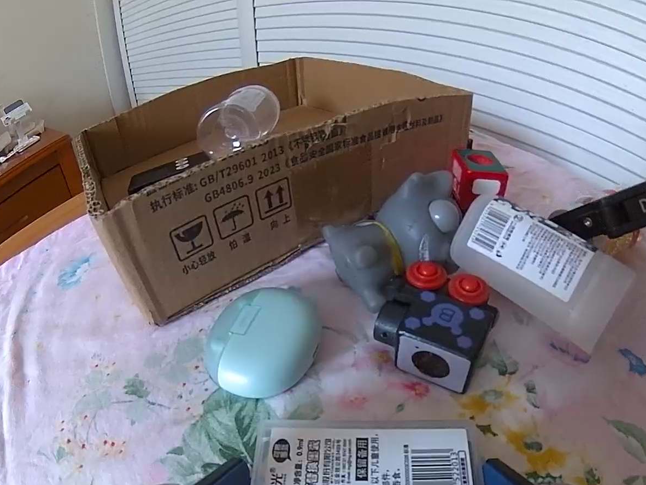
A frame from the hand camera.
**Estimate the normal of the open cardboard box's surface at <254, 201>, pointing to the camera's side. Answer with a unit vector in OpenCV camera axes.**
[0.57, 0.44, -0.69]

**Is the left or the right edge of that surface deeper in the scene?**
Right.

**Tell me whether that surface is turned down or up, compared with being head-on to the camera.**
Down.

